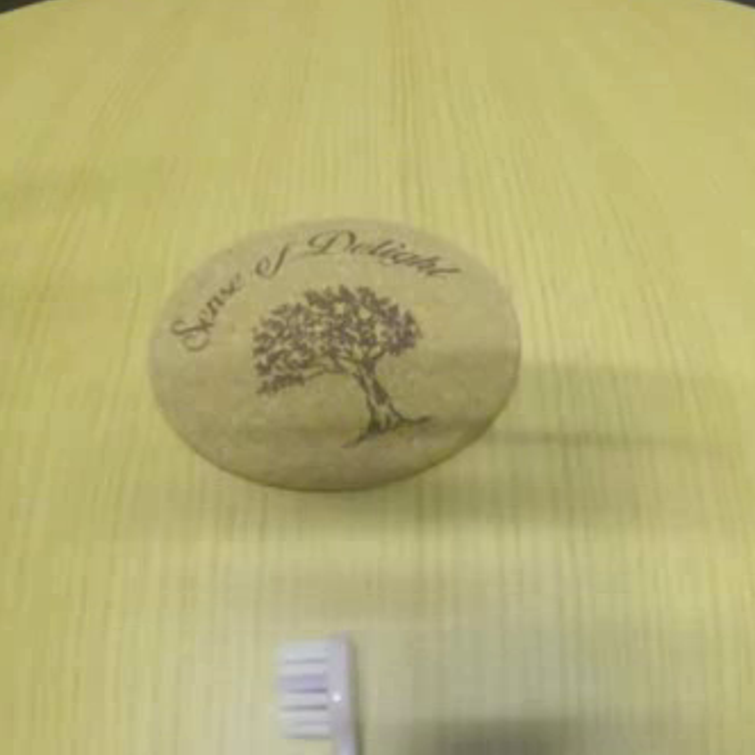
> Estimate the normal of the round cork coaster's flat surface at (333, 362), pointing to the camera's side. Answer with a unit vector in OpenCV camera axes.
x=-0.09, y=-0.63, z=-0.77
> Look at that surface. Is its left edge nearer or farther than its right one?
farther
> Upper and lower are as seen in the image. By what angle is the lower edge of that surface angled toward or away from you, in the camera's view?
40 degrees toward me
